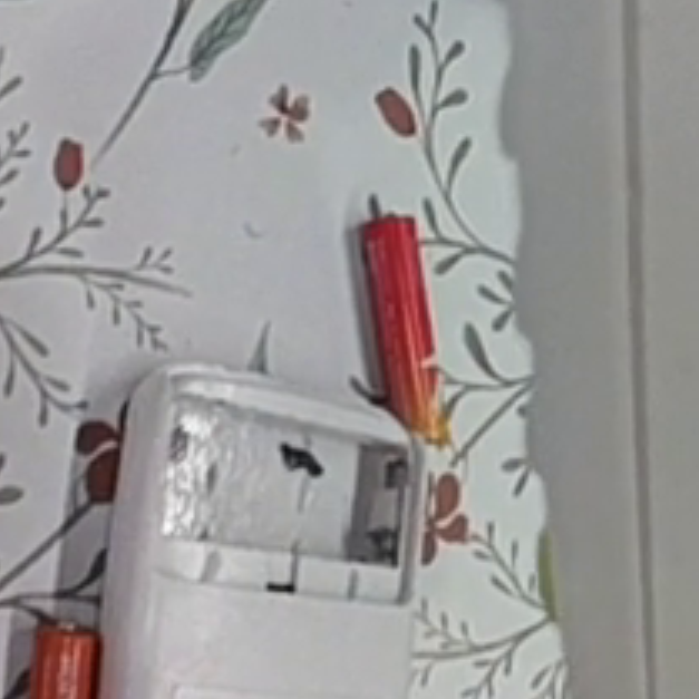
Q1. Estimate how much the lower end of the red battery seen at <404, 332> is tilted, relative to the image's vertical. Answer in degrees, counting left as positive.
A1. -10

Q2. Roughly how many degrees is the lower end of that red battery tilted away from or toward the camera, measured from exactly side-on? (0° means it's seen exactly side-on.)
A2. 2 degrees toward

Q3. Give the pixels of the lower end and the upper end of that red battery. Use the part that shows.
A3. <424, 447> and <385, 217>

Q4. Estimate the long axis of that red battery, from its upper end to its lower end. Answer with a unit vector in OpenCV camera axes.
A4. [0.16, 0.99, -0.03]

